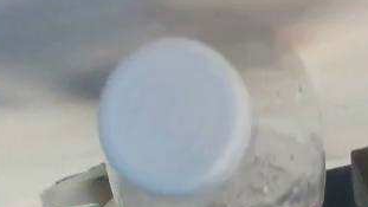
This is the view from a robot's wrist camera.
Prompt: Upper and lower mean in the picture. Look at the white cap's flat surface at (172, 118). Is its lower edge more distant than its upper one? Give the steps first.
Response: Normal (right, down, forward): [-0.12, -0.23, -0.97]
Result: no

